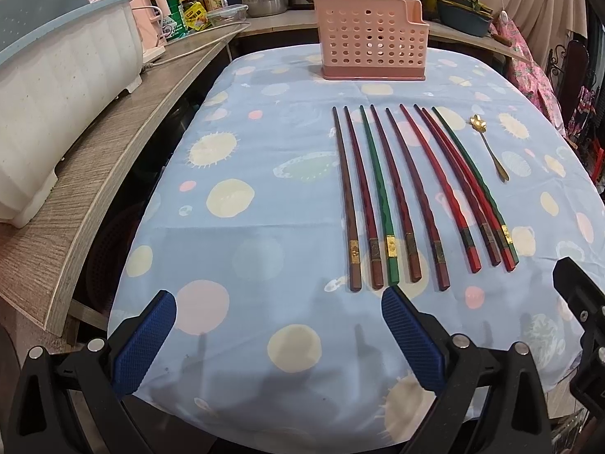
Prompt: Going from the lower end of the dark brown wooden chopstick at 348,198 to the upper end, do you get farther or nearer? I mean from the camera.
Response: farther

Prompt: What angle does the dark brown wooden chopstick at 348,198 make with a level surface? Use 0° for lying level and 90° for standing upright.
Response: 0 degrees

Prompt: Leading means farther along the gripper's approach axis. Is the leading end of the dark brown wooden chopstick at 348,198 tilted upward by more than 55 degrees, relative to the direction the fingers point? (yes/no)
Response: no

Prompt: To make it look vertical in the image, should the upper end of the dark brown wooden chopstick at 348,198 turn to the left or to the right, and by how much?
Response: turn it to the right by 7 degrees

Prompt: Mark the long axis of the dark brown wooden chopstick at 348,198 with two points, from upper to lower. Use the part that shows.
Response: 333,106 and 356,291

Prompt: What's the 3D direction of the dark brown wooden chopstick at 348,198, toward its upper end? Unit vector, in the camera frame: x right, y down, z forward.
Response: (0.02, -0.83, 0.55)

